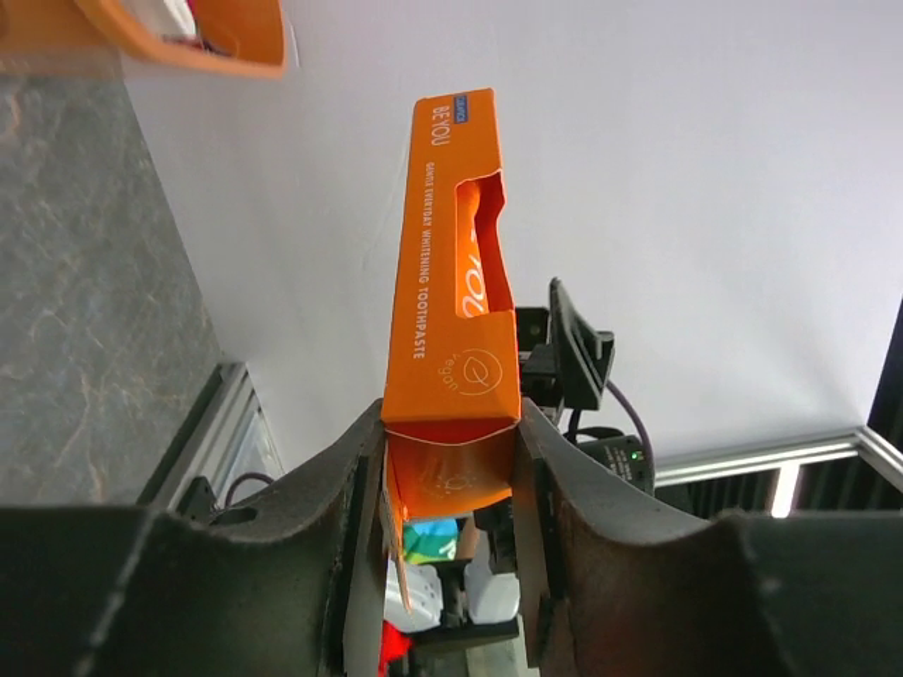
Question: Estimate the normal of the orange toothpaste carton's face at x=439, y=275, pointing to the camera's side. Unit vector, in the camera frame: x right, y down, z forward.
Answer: x=-0.15, y=-0.62, z=-0.77

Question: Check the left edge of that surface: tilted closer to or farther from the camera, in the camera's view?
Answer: farther from the camera

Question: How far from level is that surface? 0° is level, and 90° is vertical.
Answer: 87°

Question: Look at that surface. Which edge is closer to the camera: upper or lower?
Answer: the lower edge

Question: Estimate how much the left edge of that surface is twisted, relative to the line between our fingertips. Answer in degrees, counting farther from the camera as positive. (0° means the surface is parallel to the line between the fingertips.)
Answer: 7

